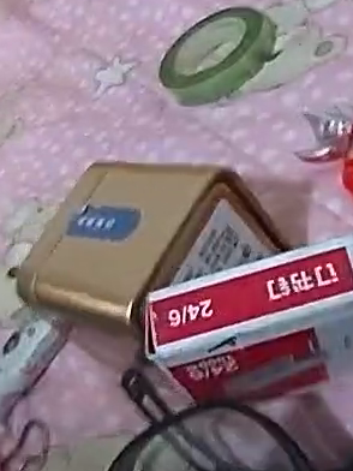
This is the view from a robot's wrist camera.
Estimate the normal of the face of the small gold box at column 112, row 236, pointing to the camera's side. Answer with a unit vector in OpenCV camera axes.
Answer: x=-0.57, y=-0.55, z=-0.61
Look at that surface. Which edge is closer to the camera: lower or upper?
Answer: Lower
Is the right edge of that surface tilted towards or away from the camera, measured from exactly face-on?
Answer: Towards
